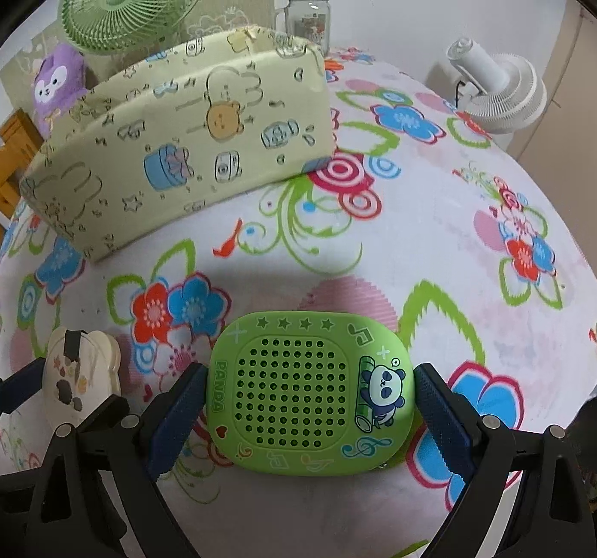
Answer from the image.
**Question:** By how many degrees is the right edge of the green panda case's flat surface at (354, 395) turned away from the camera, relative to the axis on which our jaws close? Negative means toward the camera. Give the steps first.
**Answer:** Normal (right, down, forward): x=-0.05, y=-0.45, z=-0.89
Line between the fingertips: x=1.00, y=0.00, z=-0.05
Result: -1

